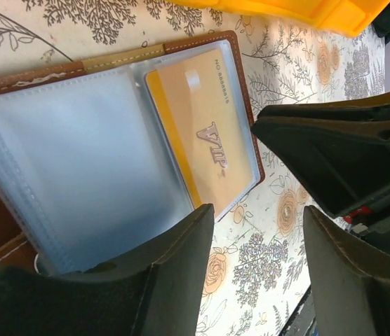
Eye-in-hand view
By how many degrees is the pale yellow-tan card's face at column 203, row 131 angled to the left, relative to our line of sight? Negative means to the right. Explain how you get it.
Normal (right, down, forward): x=0.72, y=0.06, z=-0.69
Result: -47
